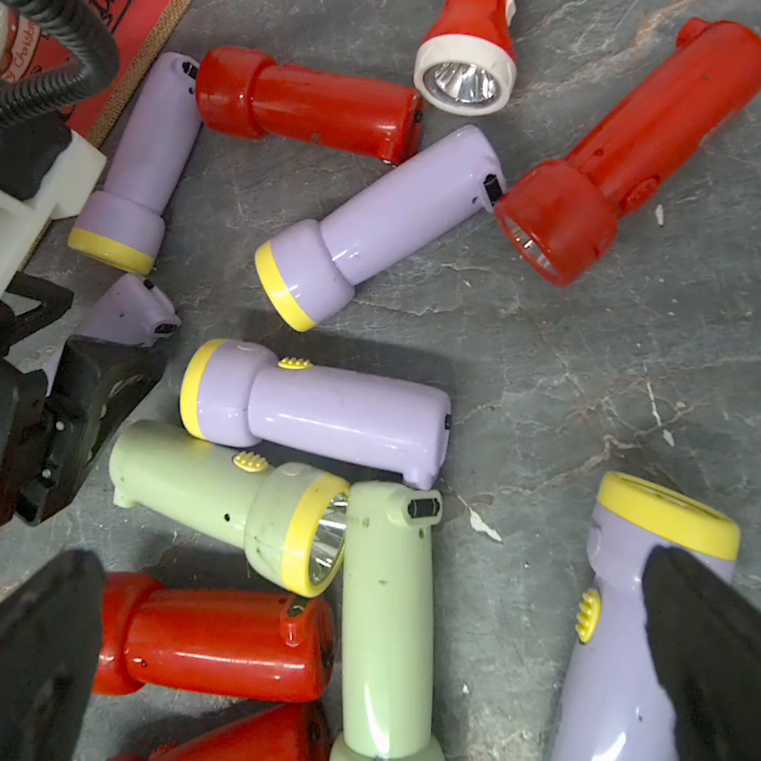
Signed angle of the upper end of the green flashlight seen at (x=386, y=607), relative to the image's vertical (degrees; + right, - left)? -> 0
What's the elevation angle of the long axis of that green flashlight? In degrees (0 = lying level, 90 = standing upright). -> 1 degree.
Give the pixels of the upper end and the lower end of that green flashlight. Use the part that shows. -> (x=385, y=481) and (x=387, y=760)
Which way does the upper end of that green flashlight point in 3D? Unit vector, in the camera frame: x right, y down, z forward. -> x=0.00, y=-1.00, z=0.06
